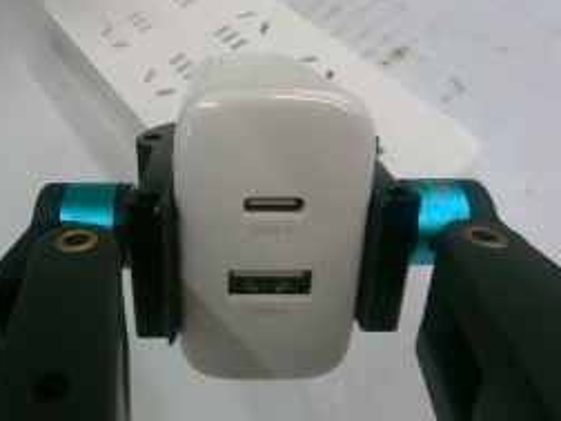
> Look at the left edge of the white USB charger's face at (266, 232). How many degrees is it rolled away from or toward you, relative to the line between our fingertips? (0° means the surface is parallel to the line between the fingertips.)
Away from me by 1°.
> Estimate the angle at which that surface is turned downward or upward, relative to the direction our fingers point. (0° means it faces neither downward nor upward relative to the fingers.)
Downward by 1°.
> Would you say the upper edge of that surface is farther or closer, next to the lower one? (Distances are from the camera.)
Closer.
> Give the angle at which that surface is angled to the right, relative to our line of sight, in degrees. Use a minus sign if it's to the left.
5
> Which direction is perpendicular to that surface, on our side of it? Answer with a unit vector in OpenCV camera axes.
x=0.11, y=0.36, z=-0.93
